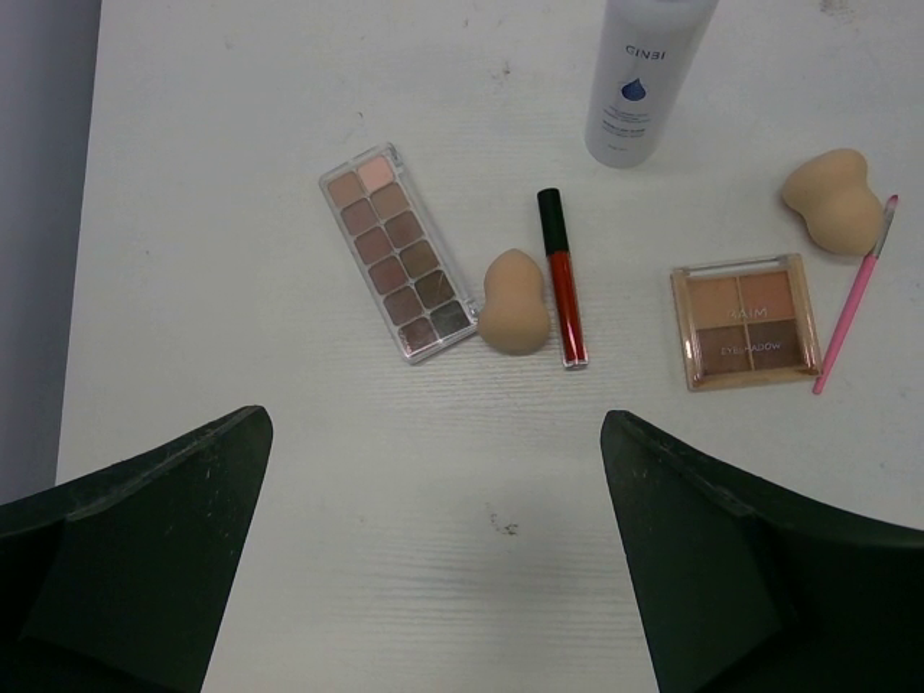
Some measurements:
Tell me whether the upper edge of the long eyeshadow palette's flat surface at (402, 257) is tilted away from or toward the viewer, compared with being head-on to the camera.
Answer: Away from the viewer.
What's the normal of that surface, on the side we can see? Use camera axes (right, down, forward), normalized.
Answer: (-0.14, -0.16, -0.98)
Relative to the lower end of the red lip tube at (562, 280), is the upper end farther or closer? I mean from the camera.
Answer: Farther.
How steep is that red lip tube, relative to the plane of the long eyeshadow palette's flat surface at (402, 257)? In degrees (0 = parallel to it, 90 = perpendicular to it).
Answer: 2 degrees.
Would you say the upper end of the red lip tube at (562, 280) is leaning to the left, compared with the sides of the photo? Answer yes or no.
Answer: Yes.
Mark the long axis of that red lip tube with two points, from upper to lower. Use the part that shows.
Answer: (546, 189) and (578, 369)
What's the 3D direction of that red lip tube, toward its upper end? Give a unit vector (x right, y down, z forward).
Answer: (-0.14, -0.98, 0.15)
